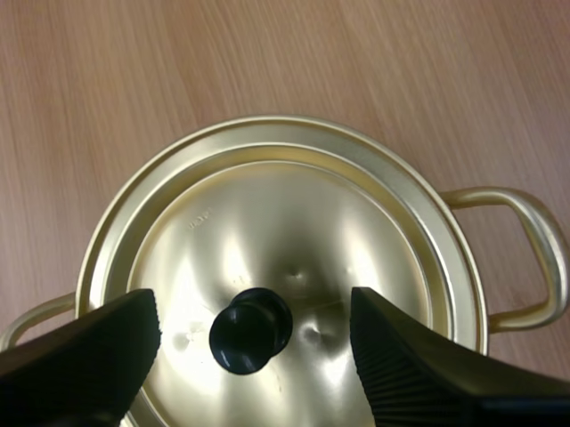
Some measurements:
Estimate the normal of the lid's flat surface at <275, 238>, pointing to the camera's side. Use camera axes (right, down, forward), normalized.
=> x=-0.13, y=-0.07, z=-0.99
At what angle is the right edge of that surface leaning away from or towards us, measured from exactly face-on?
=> towards us by 9 degrees
